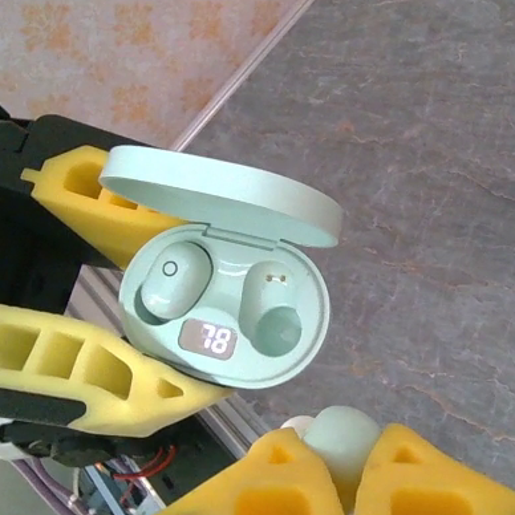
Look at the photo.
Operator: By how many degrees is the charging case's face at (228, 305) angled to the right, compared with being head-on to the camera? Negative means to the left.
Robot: -16
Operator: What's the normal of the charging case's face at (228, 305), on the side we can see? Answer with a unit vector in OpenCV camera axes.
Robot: (-0.22, -0.19, -0.96)
